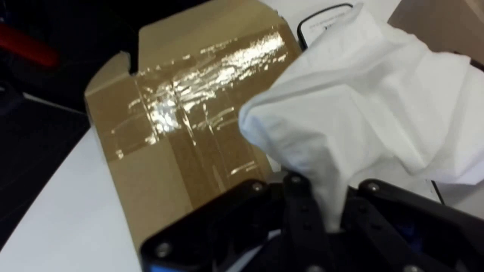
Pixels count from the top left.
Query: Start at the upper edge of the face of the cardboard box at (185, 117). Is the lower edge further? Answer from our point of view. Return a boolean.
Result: false
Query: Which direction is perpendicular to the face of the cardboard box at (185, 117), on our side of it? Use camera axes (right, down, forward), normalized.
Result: x=-0.01, y=-0.19, z=-0.98
